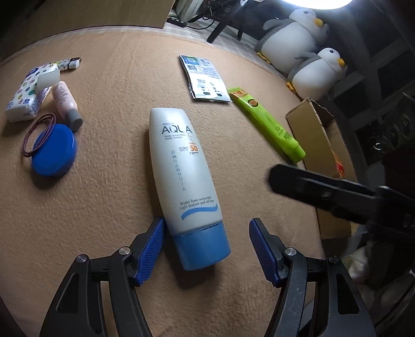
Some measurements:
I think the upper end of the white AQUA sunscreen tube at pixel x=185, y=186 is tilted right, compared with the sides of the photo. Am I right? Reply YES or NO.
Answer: NO
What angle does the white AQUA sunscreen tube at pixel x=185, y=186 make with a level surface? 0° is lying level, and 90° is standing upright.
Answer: 2°
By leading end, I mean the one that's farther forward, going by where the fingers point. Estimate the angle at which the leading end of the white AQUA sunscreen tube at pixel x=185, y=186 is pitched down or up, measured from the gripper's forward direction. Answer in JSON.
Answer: {"direction": "up", "degrees": 60}
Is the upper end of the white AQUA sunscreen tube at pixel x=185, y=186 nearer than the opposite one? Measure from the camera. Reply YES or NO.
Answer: NO
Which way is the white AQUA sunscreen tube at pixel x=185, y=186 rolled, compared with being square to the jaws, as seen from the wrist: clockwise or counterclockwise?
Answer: counterclockwise
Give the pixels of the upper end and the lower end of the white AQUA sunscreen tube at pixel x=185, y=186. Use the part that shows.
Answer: x=167, y=105 and x=207, y=266
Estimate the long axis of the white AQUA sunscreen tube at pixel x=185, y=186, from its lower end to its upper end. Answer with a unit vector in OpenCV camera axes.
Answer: x=-0.27, y=-0.92, z=0.29
